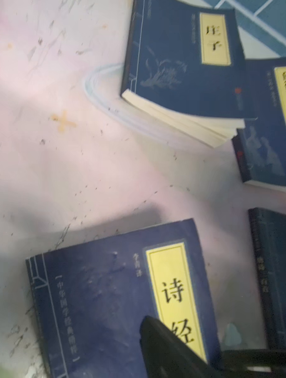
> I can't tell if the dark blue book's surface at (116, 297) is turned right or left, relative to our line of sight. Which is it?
Right.
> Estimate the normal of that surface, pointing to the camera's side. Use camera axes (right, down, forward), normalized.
(0.58, -0.23, -0.78)
